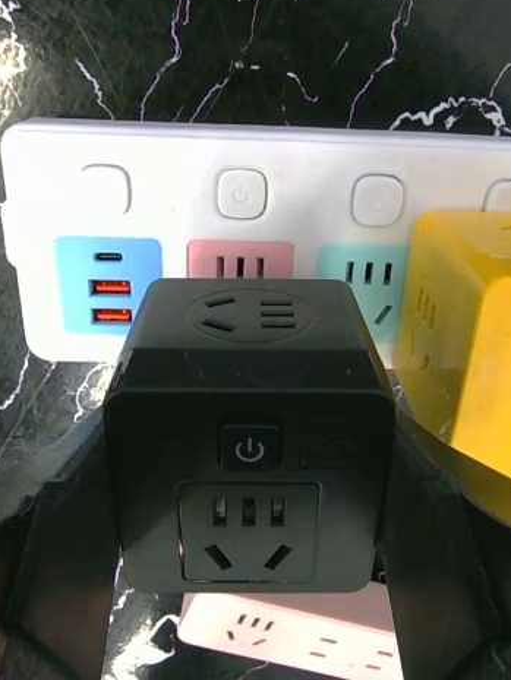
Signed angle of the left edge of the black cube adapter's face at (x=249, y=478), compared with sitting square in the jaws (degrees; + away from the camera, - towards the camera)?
-1
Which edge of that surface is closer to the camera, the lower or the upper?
upper
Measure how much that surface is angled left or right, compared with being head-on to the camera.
0 degrees
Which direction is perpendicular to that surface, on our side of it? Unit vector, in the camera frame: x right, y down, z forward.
x=0.01, y=0.36, z=-0.93
